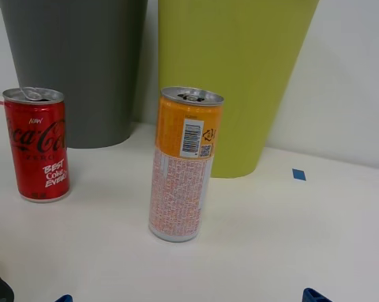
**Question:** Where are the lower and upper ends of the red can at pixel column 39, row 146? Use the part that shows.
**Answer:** column 44, row 201 and column 35, row 87

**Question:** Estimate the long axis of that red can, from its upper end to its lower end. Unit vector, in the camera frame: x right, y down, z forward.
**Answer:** x=-0.17, y=0.92, z=0.35

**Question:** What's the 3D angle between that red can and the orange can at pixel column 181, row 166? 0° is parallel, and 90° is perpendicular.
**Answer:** 2 degrees.

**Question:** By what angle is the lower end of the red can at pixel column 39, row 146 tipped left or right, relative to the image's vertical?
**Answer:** Right by 5 degrees.

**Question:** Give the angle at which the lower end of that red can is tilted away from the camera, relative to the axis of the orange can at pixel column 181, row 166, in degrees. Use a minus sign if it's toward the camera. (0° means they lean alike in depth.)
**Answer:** -1

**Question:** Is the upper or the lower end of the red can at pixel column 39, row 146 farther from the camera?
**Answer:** Lower.

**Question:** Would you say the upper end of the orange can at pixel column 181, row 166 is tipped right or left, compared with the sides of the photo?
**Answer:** Right.

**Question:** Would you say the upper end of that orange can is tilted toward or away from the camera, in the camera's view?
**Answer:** Toward.

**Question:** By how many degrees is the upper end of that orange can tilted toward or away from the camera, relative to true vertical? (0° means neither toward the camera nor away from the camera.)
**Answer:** Toward by 1 degree.

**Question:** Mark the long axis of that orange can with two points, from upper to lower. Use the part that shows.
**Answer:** column 193, row 88 and column 169, row 241

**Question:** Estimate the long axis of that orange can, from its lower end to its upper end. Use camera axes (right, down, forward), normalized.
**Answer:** x=0.15, y=-0.91, z=-0.38

